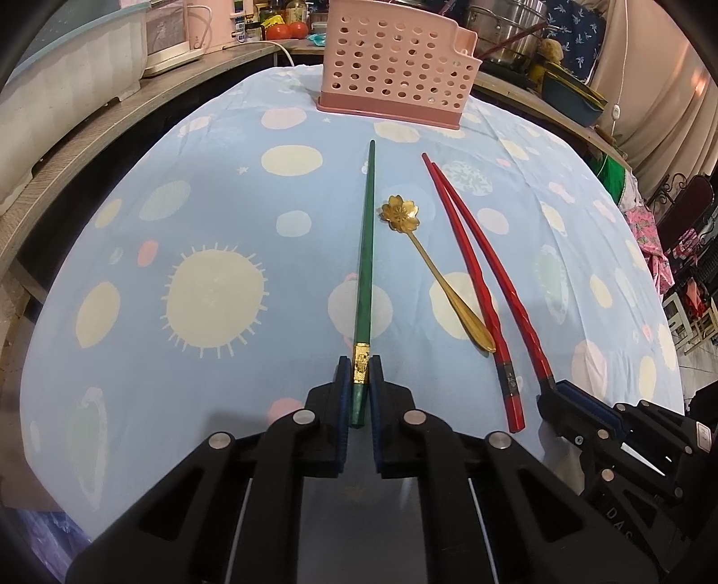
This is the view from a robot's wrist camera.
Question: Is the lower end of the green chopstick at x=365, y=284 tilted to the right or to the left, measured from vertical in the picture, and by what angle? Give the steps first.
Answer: Ends: lower x=357, y=428; upper x=372, y=140
Result: left by 3 deg

